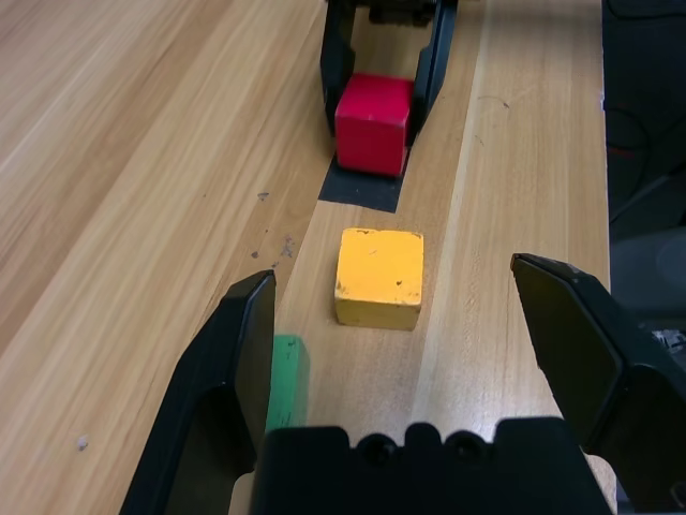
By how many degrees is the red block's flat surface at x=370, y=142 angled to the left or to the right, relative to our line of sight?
16 deg left.
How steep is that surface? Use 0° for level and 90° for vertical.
83 deg.
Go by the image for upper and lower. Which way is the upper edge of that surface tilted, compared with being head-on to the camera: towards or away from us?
Towards.
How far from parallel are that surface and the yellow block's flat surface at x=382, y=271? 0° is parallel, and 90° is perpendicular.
83 deg.
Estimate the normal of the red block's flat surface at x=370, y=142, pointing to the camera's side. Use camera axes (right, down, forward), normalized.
[-0.26, 0.79, -0.55]
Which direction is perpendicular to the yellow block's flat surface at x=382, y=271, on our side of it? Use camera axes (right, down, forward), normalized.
[-0.04, -0.47, -0.88]
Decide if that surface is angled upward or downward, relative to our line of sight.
Up.
